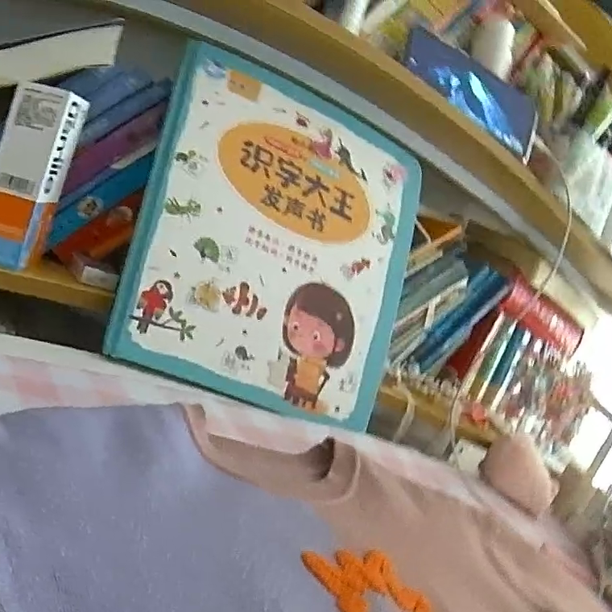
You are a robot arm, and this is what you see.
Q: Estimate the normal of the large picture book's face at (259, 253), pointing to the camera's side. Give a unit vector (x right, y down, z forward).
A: [0.53, -0.04, -0.85]
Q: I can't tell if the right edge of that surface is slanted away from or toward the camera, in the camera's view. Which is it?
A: Away
